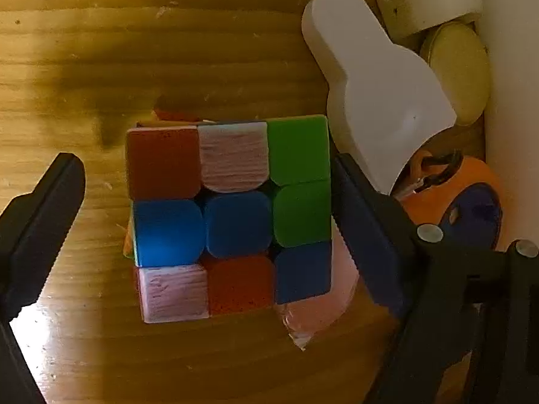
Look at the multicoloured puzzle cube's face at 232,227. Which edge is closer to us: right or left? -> Left
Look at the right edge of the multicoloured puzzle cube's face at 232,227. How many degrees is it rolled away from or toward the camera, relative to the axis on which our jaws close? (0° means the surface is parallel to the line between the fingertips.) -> Away by 8°
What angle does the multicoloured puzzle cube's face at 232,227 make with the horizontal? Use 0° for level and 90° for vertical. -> 1°
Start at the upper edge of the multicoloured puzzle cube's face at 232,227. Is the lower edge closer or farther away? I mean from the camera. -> Farther away
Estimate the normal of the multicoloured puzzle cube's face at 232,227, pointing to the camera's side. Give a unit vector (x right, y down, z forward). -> [0.33, 0.20, -0.92]
